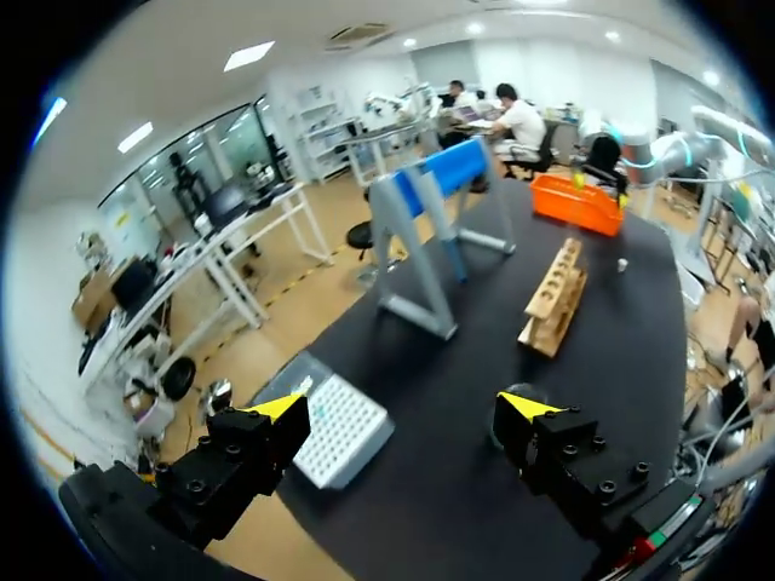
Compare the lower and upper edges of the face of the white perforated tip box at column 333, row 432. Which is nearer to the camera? lower
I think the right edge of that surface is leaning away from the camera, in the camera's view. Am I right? nope
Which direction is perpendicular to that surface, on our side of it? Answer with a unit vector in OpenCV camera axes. x=-0.21, y=-0.74, z=-0.64
